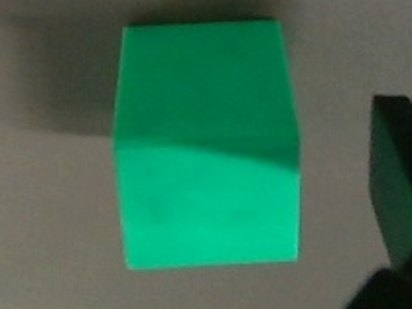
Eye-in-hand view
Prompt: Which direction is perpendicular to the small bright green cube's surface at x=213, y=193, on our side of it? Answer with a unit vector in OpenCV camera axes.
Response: [0.02, 0.70, -0.71]

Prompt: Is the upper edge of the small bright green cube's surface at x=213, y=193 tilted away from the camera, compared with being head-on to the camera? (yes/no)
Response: no

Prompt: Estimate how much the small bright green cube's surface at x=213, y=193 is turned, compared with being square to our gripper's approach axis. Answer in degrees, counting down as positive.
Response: 18

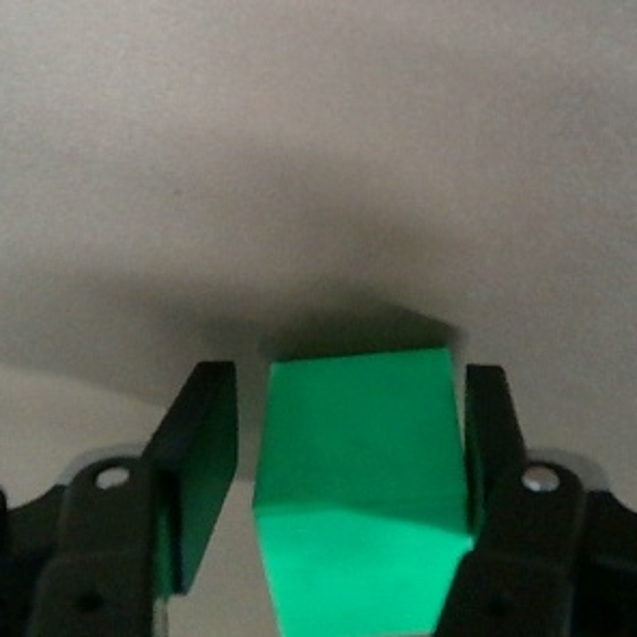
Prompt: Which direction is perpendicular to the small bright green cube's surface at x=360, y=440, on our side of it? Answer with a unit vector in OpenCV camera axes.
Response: [-0.08, -0.74, -0.67]

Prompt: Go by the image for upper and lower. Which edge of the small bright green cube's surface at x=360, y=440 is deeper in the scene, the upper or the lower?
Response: upper

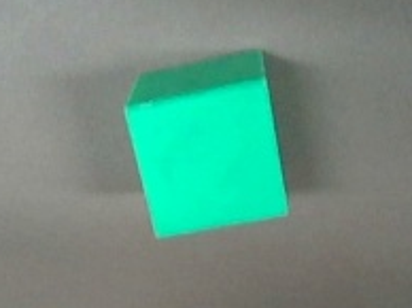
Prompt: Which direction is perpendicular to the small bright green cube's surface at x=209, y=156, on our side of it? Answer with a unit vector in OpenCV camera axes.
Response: [-0.04, 0.28, -0.96]

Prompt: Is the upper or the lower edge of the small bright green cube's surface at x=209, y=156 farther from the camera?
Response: lower

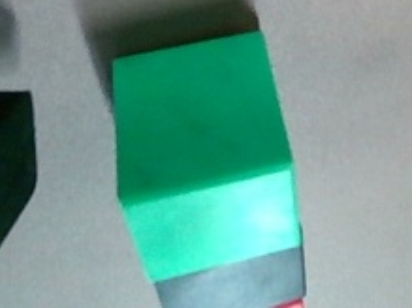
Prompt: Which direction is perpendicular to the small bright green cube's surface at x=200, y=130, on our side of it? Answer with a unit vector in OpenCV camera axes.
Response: [-0.11, -0.54, -0.84]

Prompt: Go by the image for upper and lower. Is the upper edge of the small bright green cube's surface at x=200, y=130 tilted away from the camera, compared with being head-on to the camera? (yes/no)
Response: yes

